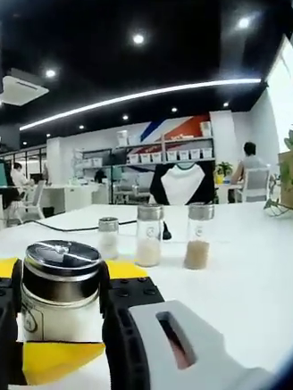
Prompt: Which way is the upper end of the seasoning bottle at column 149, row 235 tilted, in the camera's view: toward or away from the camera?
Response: Toward the camera

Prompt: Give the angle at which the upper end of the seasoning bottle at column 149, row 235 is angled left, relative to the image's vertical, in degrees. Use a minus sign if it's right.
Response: -3

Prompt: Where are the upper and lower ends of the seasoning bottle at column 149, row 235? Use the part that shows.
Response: column 150, row 204 and column 147, row 266

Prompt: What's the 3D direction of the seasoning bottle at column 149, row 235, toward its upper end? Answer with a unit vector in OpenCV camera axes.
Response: [-0.04, -1.00, -0.08]

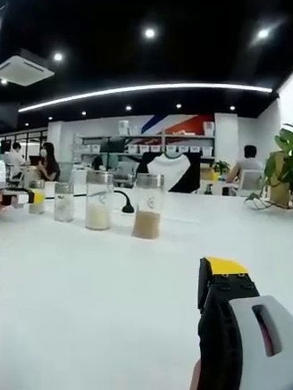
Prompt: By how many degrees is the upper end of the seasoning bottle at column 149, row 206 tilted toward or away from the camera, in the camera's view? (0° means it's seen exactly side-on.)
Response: Toward the camera by 11 degrees

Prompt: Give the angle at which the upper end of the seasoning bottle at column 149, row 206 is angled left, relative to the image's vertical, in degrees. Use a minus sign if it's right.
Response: -6

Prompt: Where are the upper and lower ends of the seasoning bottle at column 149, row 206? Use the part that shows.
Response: column 151, row 174 and column 145, row 238

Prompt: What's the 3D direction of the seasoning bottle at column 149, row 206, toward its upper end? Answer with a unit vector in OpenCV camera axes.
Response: [0.09, -0.99, -0.13]

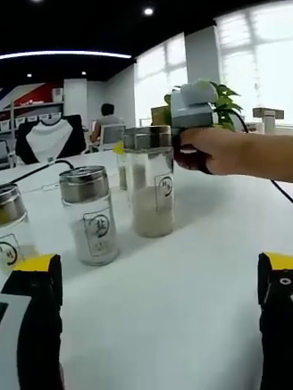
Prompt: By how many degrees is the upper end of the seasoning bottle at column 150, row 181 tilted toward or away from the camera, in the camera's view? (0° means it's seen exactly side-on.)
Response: Toward the camera by 12 degrees

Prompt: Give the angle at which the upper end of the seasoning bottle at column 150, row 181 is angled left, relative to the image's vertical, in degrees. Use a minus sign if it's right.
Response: 3

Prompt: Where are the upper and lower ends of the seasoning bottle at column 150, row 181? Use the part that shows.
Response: column 148, row 126 and column 153, row 236

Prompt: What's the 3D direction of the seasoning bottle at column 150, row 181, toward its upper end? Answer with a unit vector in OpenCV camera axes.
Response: [-0.05, -0.96, -0.26]

